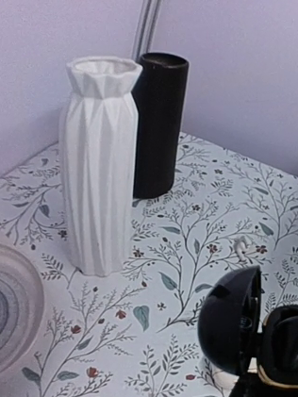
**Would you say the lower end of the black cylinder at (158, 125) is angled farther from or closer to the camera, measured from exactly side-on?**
farther from the camera

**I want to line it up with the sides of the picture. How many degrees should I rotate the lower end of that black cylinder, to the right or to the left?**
turn it to the right by 5°

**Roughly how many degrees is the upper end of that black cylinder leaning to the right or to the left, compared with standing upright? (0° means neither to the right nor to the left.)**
to the left by 4°

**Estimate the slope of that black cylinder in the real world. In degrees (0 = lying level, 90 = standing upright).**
85°

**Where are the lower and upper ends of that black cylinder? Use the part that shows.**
(154, 198) and (167, 53)

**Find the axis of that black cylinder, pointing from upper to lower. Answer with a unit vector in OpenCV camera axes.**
x=0.00, y=0.82, z=0.58

